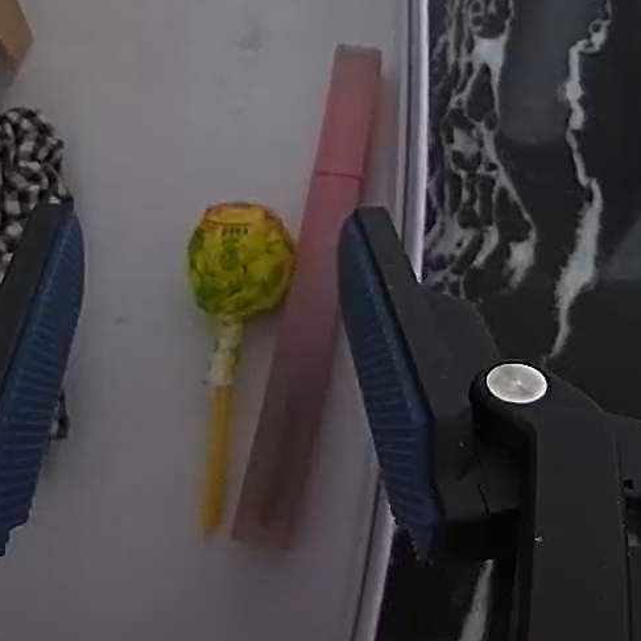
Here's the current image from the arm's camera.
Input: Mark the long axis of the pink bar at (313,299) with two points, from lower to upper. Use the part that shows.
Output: (259,547) and (357,47)
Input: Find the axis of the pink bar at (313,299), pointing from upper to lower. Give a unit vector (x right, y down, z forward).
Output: x=-0.17, y=0.96, z=-0.21
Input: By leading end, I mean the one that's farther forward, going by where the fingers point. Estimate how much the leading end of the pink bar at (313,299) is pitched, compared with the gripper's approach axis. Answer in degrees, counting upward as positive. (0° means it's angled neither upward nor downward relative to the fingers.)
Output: 43
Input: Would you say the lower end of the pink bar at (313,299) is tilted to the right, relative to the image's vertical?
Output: No.
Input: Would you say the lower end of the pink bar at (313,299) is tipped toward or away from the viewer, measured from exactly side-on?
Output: Toward the viewer.
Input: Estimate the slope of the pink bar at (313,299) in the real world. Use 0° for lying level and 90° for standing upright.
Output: 5 deg.
